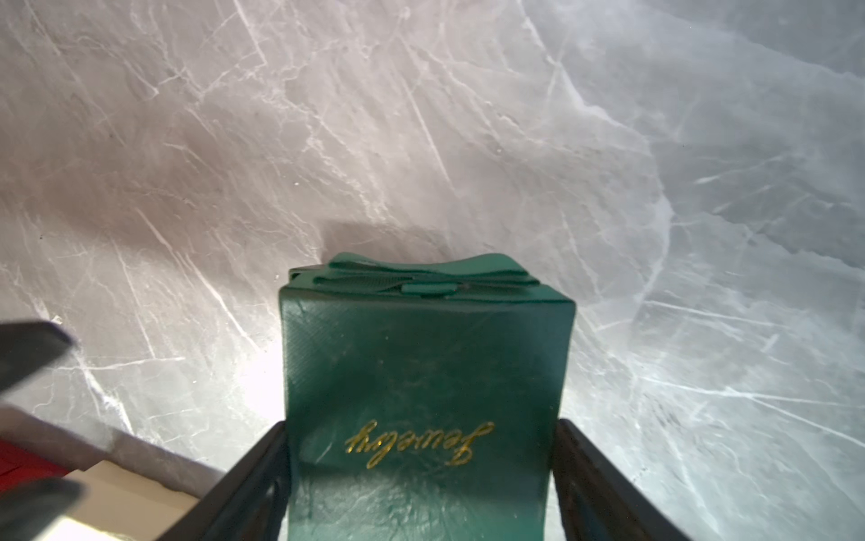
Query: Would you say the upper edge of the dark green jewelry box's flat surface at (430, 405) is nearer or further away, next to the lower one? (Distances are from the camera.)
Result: Nearer
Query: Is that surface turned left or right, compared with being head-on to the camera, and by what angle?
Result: Right by 4 deg
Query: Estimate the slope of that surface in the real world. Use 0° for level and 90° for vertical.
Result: 9 deg
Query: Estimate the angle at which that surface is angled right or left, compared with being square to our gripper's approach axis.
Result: Right by 3 deg
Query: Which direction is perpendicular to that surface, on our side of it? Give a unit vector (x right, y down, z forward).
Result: (0.07, 0.17, -0.98)
